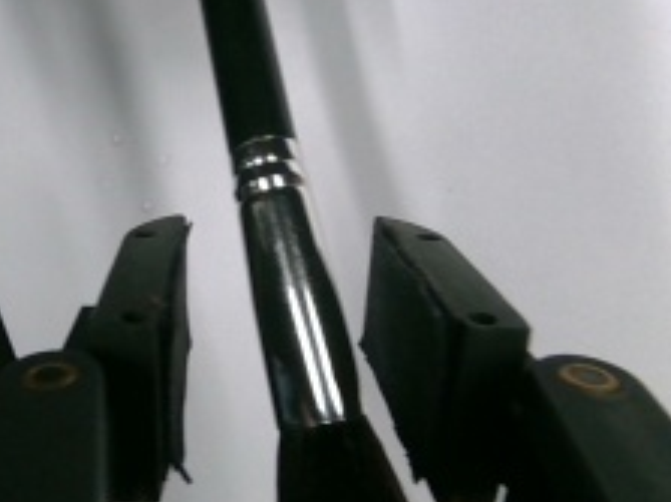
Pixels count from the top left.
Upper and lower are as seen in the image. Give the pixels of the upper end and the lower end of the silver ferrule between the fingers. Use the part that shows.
(258, 140) and (328, 422)
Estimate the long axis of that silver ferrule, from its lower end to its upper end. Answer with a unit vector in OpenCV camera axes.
(-0.25, -0.95, 0.19)
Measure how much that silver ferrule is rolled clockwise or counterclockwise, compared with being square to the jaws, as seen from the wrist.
15° counterclockwise.
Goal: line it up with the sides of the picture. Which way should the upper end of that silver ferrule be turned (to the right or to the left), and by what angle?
Turn it 14° to the right.
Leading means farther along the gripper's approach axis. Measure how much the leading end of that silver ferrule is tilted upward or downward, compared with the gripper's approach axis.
58° upward.
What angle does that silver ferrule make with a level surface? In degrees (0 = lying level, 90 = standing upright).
23°.
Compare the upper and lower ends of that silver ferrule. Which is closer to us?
The lower end.
